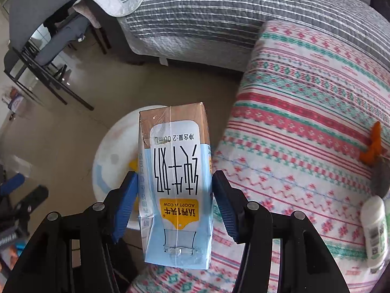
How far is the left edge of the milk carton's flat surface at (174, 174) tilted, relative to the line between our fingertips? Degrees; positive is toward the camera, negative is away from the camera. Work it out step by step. Normal (right, down, forward): (-0.14, -0.05, -0.99)
Line between the fingertips: (0.99, 0.00, 0.12)
Result: -15
